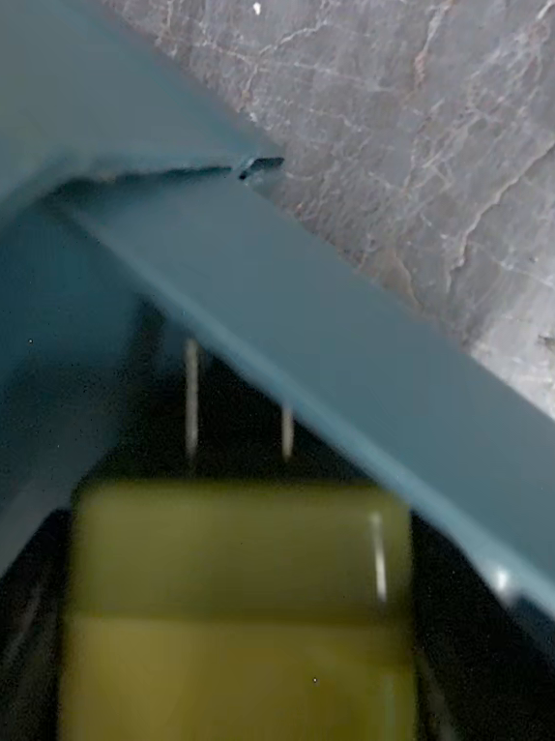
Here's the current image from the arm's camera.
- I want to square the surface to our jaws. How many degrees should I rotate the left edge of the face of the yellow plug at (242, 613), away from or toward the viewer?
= turn it toward the viewer by 2°
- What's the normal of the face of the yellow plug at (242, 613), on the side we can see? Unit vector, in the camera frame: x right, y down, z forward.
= [0.03, -0.01, -1.00]
